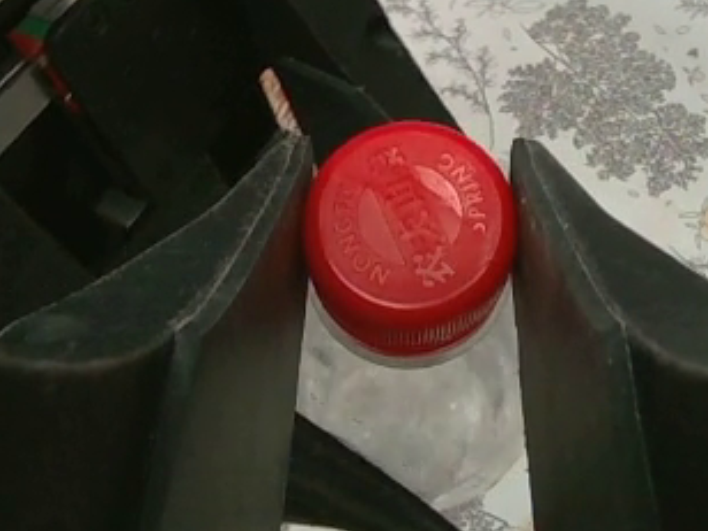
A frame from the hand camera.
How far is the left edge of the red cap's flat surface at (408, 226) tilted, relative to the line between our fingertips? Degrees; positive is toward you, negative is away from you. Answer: 0
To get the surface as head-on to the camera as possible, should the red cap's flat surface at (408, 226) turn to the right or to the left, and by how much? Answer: turn it 1 deg right
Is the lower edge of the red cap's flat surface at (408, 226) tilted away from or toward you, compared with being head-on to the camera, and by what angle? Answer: 19 deg toward
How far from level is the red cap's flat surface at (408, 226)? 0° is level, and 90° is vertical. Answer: 21 deg
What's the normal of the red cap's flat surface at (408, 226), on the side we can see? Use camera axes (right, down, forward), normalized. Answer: x=-0.07, y=-0.29, z=-0.95
